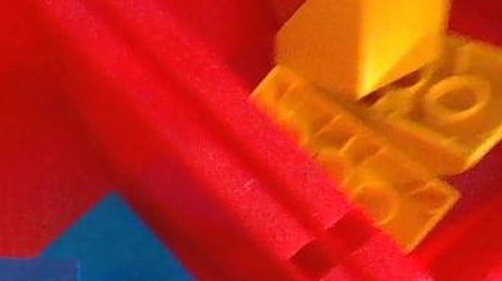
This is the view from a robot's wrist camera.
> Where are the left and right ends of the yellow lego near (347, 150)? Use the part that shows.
(265, 78) and (437, 229)
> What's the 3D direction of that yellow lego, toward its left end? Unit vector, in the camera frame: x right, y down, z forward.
x=-0.72, y=-0.70, z=0.05
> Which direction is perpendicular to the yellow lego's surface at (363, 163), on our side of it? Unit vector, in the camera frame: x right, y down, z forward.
x=0.19, y=-0.26, z=-0.95
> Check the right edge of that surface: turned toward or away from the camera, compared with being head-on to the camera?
away
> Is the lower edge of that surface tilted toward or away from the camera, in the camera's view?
toward
